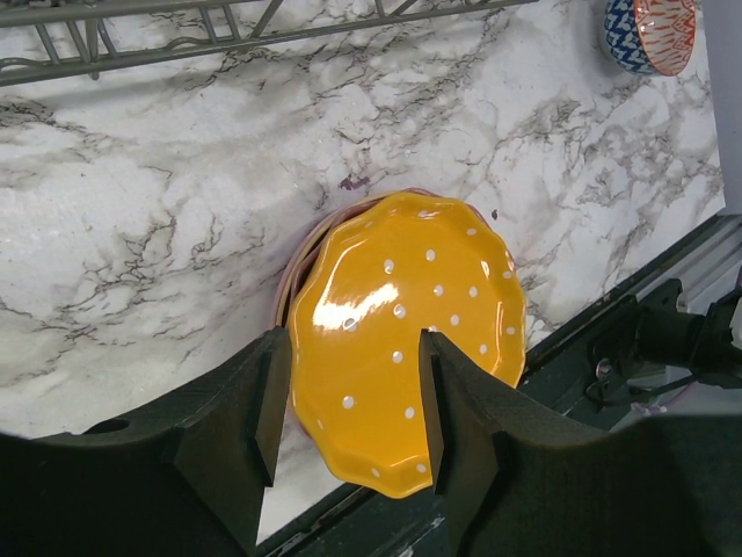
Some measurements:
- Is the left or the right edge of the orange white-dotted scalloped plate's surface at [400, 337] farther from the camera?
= the right edge
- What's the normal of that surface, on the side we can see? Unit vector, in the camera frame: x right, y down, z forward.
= x=0.55, y=0.03, z=-0.84
